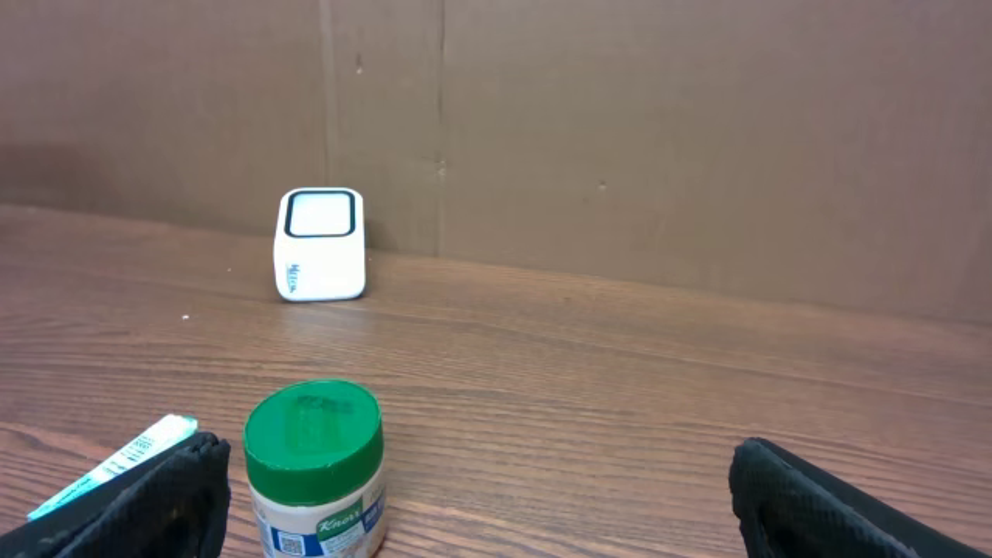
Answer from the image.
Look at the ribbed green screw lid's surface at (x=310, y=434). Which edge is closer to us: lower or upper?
lower
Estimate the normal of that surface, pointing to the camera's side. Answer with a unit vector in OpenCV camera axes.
(0.06, -0.90, -0.43)
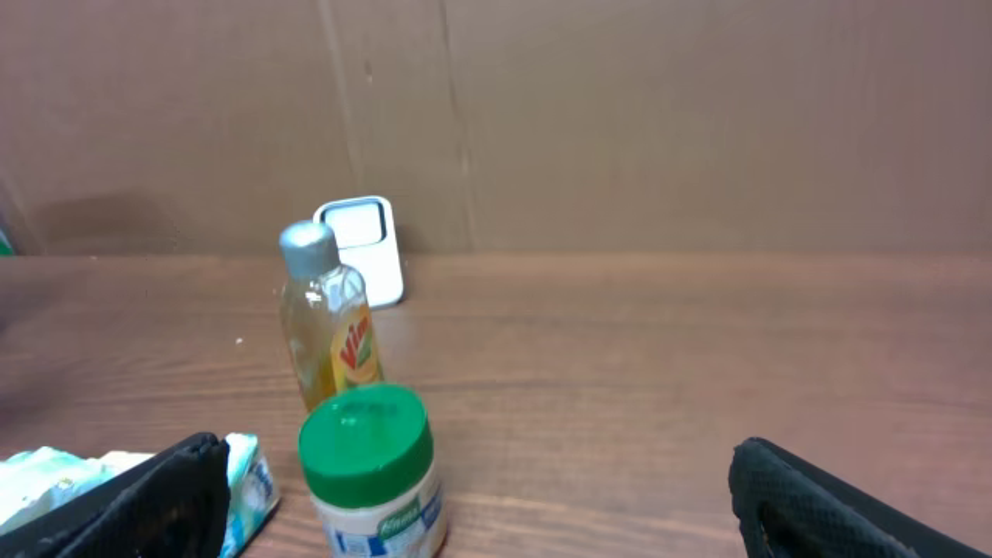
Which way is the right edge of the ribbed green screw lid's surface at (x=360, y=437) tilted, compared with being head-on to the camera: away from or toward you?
toward
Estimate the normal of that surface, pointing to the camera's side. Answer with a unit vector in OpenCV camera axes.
(-0.08, -0.89, -0.45)
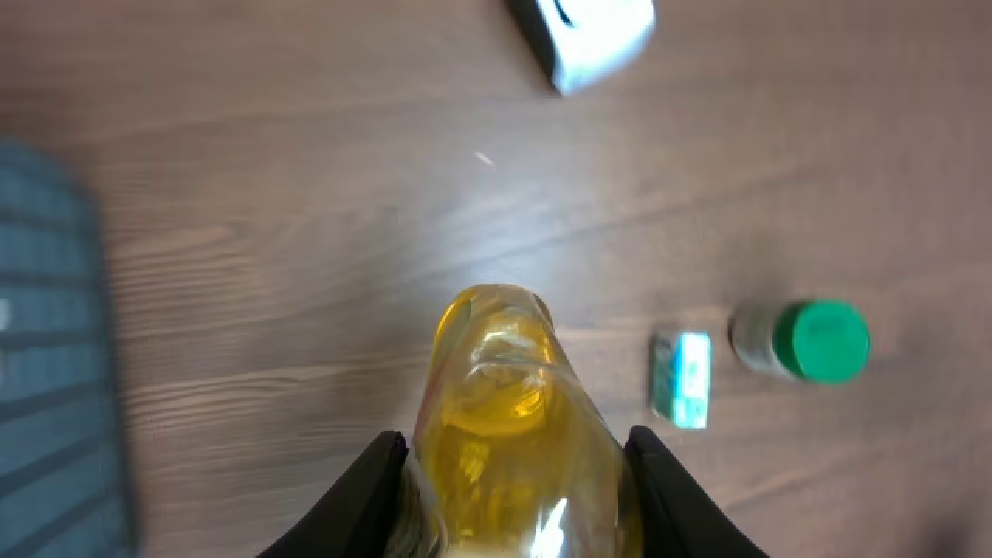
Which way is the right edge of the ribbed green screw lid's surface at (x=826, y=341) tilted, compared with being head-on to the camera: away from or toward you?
away
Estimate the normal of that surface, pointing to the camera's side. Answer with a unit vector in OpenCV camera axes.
(0.13, -0.04, -0.99)
